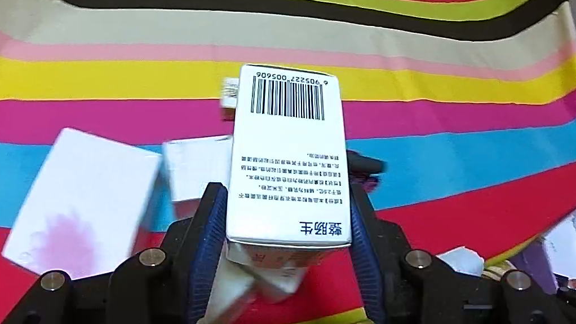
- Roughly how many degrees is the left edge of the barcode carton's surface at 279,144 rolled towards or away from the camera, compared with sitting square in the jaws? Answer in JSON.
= {"direction": "towards", "degrees": 8}
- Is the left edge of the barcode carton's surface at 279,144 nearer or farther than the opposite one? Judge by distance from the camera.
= nearer
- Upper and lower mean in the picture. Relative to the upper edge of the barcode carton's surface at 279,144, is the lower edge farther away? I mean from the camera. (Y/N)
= N
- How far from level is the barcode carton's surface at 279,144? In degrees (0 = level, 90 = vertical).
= 11°
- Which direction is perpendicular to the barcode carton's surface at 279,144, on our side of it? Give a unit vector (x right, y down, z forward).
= [0.16, -0.41, -0.90]
